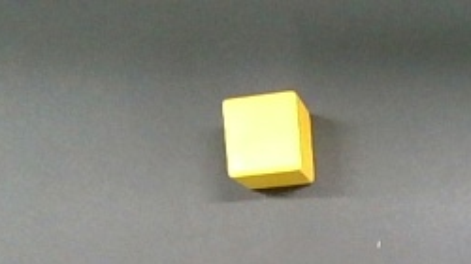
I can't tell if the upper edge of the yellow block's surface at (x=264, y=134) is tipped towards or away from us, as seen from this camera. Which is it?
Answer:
away from us
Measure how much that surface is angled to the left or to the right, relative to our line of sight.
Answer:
10° to the left
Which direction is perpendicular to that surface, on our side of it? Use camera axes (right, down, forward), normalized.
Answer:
x=-0.21, y=-0.26, z=-0.94
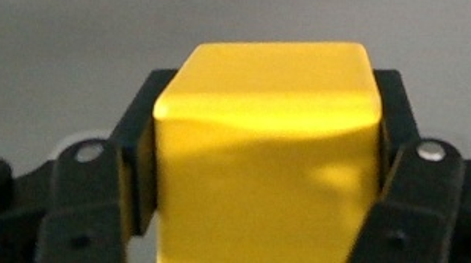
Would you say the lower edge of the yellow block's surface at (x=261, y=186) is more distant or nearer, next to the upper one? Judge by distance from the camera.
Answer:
more distant
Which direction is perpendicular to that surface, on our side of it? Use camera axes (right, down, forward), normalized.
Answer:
x=-0.19, y=0.37, z=-0.91
